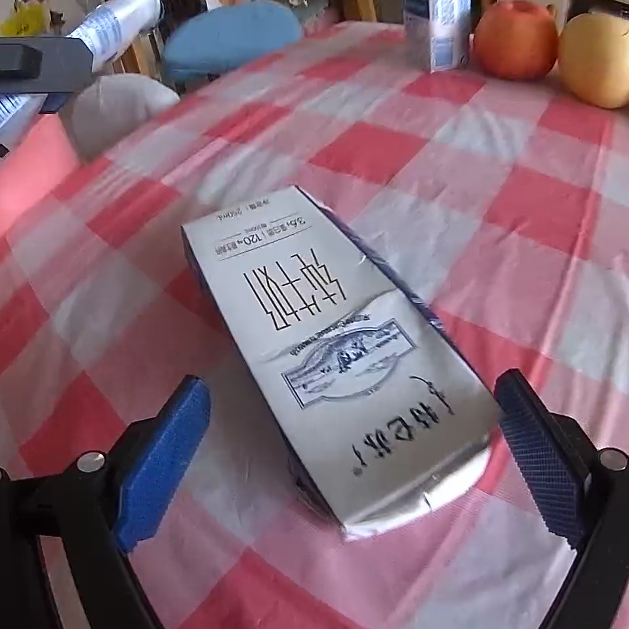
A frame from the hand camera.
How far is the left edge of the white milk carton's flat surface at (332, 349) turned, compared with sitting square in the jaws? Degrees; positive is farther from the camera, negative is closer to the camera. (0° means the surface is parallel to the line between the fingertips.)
2
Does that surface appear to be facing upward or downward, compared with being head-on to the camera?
up
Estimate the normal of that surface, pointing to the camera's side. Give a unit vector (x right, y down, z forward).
x=-0.11, y=-0.58, z=-0.81
